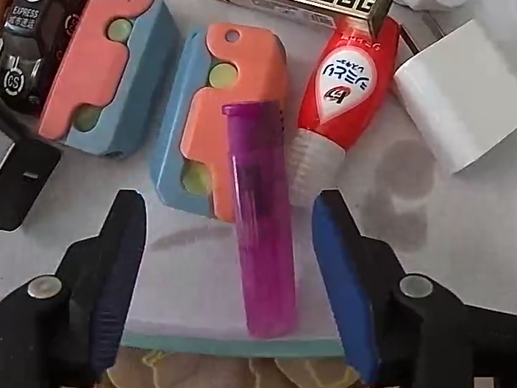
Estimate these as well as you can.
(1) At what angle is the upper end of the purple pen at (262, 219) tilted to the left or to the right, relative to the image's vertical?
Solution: 5 degrees left
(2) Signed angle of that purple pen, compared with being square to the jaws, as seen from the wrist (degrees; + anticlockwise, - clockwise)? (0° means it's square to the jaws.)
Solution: 6
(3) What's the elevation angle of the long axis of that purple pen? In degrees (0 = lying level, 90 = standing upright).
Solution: 21 degrees
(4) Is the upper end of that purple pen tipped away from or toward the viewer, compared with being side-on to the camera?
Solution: Toward
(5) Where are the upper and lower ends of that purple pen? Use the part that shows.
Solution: (251, 101) and (273, 337)
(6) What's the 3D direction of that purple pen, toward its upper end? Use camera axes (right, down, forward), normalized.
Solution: (-0.09, -0.96, -0.28)
